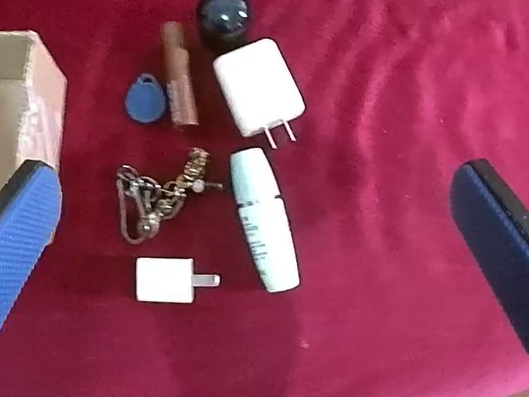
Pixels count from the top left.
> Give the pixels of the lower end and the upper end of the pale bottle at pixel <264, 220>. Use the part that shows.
<283, 290> and <245, 149>
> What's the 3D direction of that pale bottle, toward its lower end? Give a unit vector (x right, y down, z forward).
[0.25, 0.97, -0.04]
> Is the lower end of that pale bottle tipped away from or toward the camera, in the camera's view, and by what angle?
0°
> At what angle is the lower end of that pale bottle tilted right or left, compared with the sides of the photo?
15° right
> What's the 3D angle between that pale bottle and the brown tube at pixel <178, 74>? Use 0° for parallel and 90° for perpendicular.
4°
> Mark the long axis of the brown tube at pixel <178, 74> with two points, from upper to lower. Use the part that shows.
<170, 22> and <185, 127>
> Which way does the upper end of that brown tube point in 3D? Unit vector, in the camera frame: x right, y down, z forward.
[-0.20, -0.98, 0.09]
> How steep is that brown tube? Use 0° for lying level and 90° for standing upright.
0°
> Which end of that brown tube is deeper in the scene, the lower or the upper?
upper
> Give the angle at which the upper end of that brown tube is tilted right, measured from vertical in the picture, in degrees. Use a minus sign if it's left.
-8
